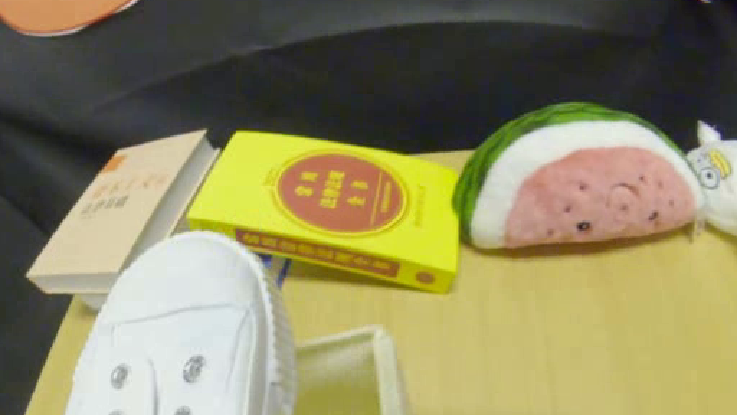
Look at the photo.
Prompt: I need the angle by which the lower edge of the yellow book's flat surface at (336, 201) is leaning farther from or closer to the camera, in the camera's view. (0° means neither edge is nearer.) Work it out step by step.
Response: Normal (right, down, forward): [0.10, -0.69, -0.72]
Result: Closer by 44°

